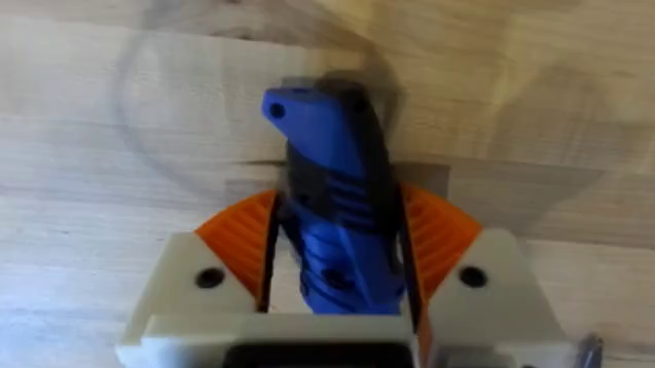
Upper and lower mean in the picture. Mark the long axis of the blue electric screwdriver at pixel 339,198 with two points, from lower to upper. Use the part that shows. 357,321 and 321,79
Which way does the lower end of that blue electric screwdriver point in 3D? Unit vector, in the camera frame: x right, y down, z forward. (0.15, 0.92, 0.35)
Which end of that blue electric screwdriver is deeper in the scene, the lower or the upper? lower
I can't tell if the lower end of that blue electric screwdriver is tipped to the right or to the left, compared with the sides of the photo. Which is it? right
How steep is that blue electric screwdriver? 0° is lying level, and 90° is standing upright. 5°
